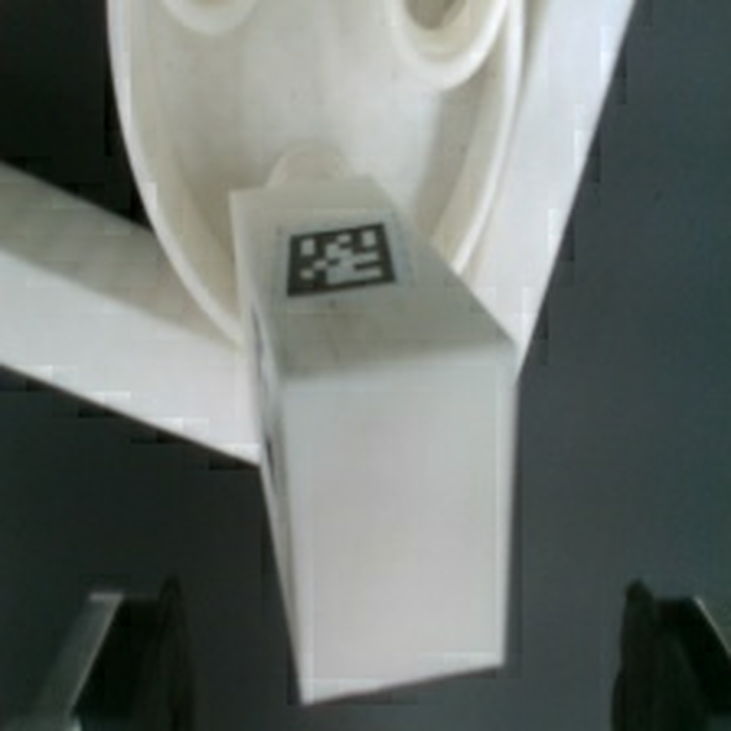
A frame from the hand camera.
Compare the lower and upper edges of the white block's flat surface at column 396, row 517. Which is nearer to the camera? upper
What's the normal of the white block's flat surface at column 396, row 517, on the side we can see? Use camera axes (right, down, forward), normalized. (0.05, 0.45, -0.89)
